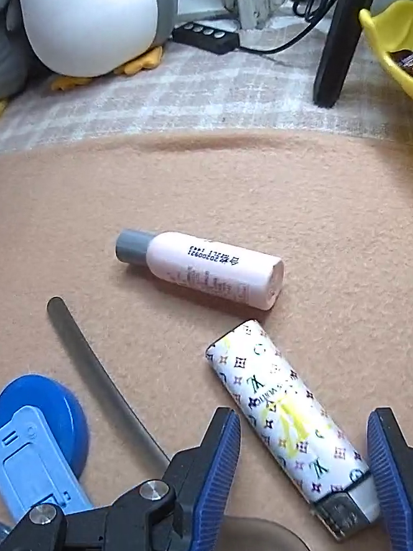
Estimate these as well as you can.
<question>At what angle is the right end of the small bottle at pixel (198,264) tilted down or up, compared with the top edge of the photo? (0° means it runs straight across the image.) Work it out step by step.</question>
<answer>Ends: right (281,289); left (117,239)
Result: Down by 17°</answer>
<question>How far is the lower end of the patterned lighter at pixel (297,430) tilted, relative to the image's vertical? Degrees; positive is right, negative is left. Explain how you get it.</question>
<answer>Ends: lower (367,526); upper (231,330)
Result: 35</answer>
